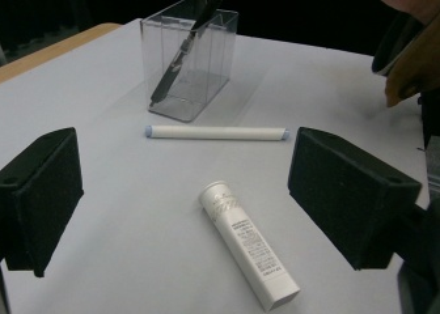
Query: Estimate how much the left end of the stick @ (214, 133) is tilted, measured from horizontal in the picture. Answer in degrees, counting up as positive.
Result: 2
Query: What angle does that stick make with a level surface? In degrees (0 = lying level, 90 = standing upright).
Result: 0°
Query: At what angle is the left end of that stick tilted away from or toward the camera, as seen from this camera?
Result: toward by 5°
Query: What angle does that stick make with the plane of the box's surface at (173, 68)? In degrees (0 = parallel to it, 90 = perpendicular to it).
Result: 21°
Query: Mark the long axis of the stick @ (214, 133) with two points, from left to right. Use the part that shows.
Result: (145, 131) and (287, 135)
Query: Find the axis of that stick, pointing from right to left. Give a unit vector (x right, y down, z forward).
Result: (-0.99, -0.03, -0.10)
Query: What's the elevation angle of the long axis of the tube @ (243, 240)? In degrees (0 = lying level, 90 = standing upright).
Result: 3°
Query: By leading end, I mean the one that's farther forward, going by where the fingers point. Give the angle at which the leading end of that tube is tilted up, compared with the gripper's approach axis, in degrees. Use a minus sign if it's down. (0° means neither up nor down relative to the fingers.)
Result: 26
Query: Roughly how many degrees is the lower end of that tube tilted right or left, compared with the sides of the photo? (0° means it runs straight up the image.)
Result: right by 34°
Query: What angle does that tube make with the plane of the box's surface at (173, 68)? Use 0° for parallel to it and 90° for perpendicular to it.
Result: 42°
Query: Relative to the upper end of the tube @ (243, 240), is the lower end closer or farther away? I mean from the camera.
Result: closer
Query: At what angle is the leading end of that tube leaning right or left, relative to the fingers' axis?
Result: left by 24°
